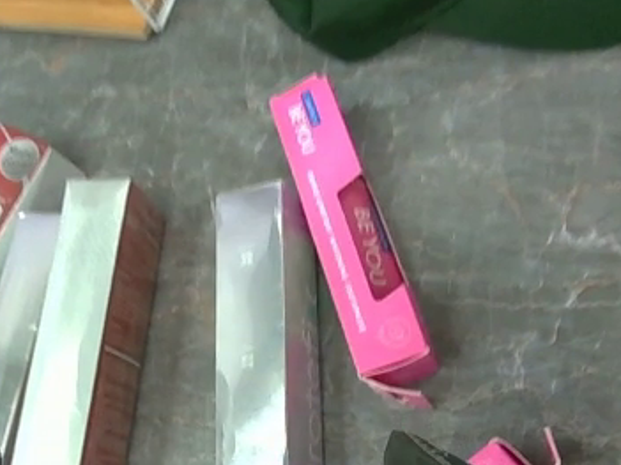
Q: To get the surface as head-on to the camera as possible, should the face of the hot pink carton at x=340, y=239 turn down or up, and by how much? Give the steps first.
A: Normal (right, down, forward): (-0.26, -0.39, -0.88)
Result: turn it down by 23°
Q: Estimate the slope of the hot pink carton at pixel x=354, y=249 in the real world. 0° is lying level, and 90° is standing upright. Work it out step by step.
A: Ends: lower x=412, y=411; upper x=294, y=84
Axis, upper to lower (right, down, forward): (0.29, 0.84, -0.45)
Up: (-0.29, -0.39, -0.87)
Result: 1°
